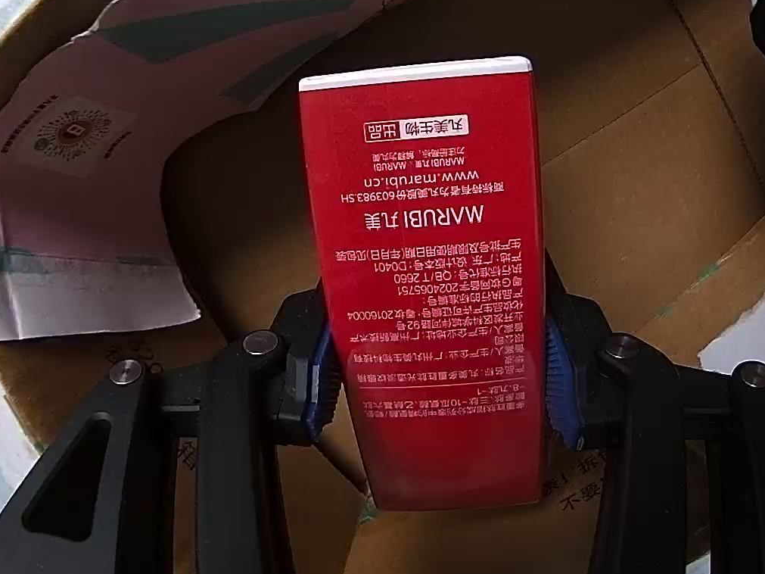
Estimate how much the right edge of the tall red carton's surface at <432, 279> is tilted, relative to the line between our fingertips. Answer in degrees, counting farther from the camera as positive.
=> 0
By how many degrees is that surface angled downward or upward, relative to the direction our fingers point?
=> 11 deg up.
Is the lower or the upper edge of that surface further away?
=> Lower.
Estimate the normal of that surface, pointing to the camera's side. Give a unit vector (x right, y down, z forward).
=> x=-0.11, y=0.38, z=-0.92
